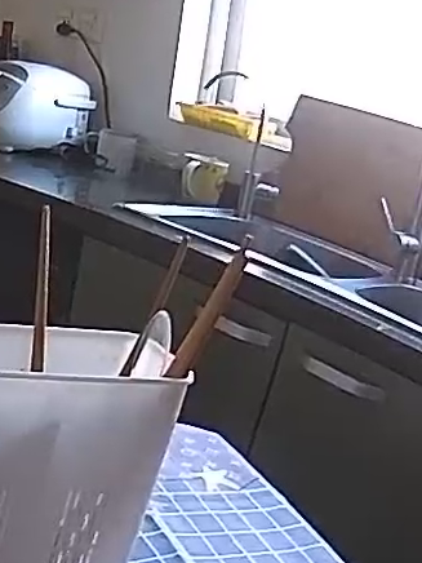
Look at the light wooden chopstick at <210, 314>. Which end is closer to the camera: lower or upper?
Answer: lower
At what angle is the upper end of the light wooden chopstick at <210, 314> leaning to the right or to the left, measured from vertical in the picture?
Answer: right by 29°
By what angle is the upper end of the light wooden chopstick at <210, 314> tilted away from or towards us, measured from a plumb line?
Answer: away by 23°
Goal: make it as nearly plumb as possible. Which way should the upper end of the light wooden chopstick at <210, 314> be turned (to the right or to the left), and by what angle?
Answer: turn it left by 17°
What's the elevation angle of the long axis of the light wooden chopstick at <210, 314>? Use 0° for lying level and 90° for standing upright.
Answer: 63°
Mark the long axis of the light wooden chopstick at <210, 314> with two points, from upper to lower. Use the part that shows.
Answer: <247, 247> and <171, 380>
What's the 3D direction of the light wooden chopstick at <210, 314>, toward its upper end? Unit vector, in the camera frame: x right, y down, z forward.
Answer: x=0.50, y=-0.85, z=0.17
